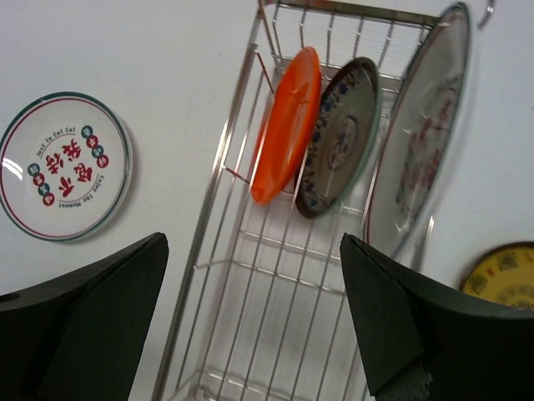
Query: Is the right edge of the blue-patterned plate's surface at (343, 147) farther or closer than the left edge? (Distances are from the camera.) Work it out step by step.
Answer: Normal (right, down, forward): x=-0.94, y=-0.25, z=-0.25
Result: closer
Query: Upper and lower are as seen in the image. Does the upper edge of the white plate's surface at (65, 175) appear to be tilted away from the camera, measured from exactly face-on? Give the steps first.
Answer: Normal (right, down, forward): x=-0.16, y=-0.07, z=-0.98
Result: yep
